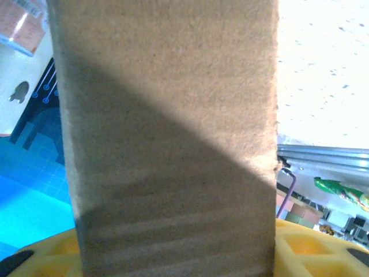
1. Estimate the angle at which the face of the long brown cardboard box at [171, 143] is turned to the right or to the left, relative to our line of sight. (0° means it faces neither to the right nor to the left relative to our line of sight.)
Right by 5 deg
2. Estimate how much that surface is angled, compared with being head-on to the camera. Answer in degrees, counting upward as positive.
-10
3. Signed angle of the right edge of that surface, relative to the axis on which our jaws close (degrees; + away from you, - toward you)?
9
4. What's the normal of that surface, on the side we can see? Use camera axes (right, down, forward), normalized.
x=0.15, y=0.16, z=-0.98
